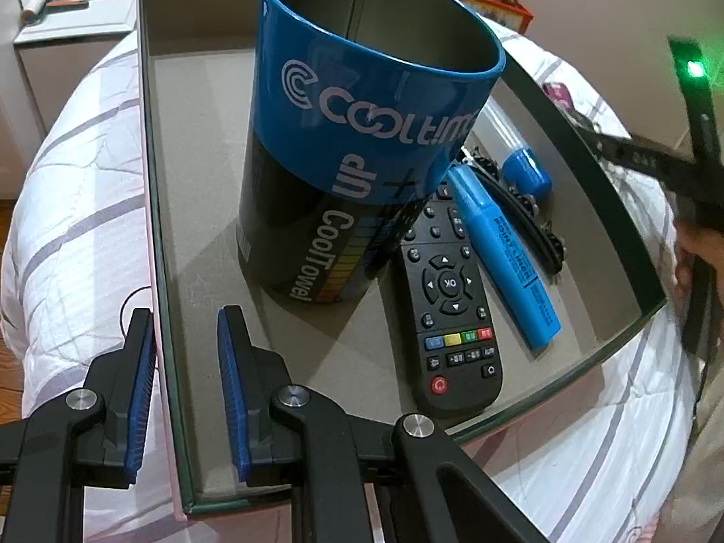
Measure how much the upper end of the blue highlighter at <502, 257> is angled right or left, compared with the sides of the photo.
25° left.
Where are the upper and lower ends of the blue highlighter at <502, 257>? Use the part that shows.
<453, 166> and <539, 352>
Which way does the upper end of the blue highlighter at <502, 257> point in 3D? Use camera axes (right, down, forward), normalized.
[-0.40, -0.89, 0.22]
